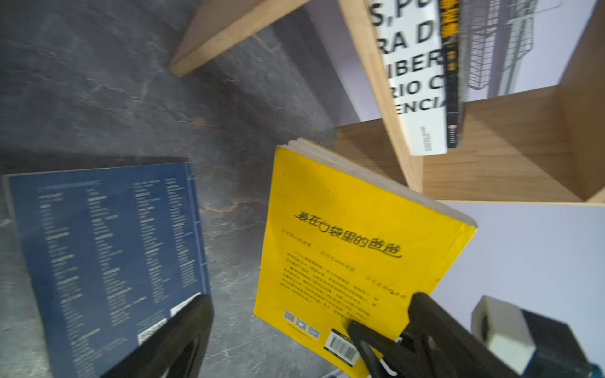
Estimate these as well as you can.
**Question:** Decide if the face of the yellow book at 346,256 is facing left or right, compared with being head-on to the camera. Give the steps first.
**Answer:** Normal (right, down, forward): [-0.39, 0.41, -0.82]
Result: Left.

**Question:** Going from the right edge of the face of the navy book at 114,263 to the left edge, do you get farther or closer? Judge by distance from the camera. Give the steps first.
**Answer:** Normal (right, down, forward): [0.84, 0.00, -0.54]
Result: Closer.

